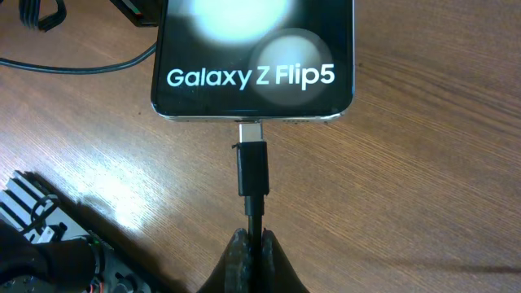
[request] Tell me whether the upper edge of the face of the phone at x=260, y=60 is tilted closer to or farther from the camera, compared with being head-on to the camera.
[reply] Farther
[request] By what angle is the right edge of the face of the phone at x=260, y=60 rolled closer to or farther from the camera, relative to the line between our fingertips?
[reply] 6 degrees closer
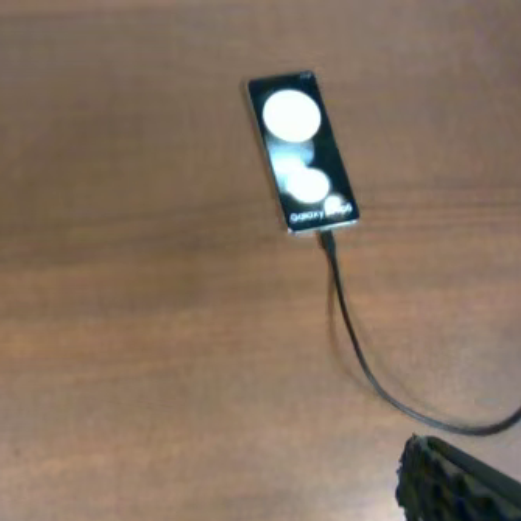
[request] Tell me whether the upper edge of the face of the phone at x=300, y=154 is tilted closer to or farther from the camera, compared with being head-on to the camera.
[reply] Farther
